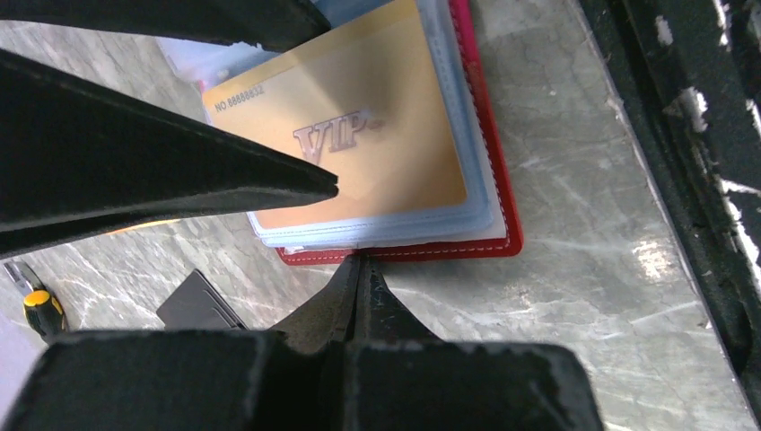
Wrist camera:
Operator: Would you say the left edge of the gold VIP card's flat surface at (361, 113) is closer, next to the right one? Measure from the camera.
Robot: nope
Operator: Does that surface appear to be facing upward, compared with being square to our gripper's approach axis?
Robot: yep
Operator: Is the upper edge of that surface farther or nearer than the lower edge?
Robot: nearer
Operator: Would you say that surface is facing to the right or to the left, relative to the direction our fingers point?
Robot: left
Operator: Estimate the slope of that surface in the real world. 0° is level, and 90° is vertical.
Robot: 4°
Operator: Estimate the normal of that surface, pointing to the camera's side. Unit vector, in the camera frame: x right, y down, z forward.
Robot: (-0.39, 0.44, -0.81)
